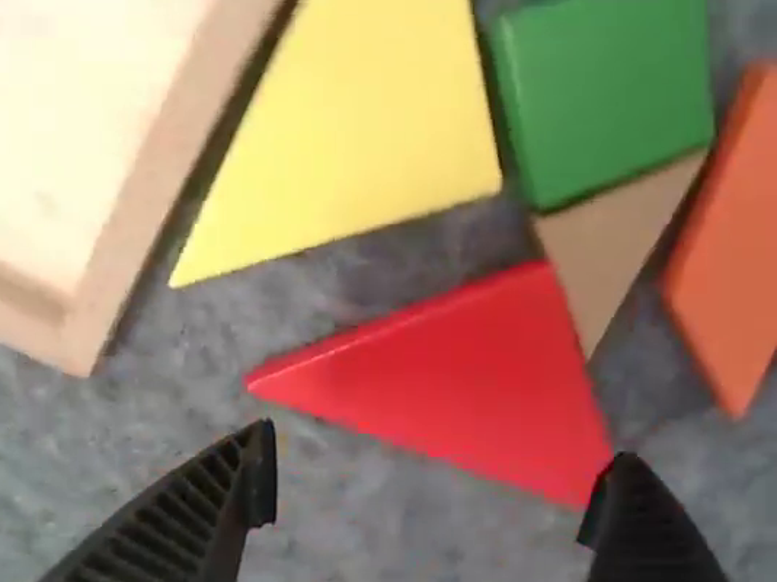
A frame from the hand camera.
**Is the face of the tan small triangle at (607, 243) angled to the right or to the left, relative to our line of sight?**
right

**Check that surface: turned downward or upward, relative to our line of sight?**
down

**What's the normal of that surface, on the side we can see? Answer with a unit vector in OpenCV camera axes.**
[0.08, 0.30, -0.95]

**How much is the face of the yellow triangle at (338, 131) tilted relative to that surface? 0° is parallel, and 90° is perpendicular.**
2 degrees

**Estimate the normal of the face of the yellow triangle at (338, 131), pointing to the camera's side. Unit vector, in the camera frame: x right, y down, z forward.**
[0.07, 0.33, -0.94]

